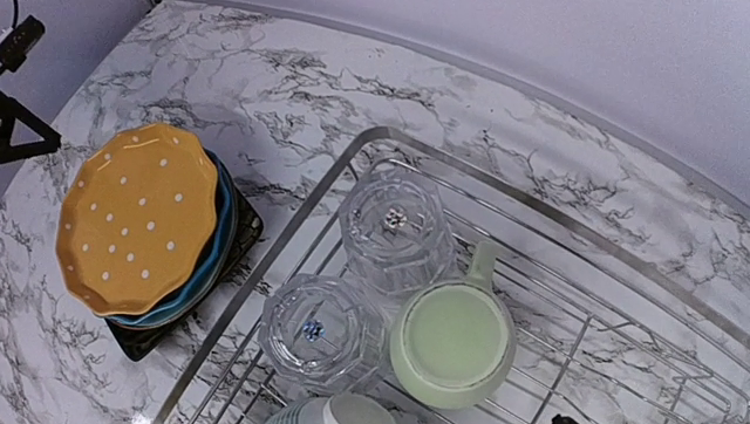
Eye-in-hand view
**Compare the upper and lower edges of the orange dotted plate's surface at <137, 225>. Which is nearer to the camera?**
Lower.

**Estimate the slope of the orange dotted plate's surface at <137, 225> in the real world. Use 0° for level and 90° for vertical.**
7°.

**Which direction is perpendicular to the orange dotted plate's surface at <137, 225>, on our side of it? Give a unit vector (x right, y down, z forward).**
[-0.04, -0.35, -0.94]

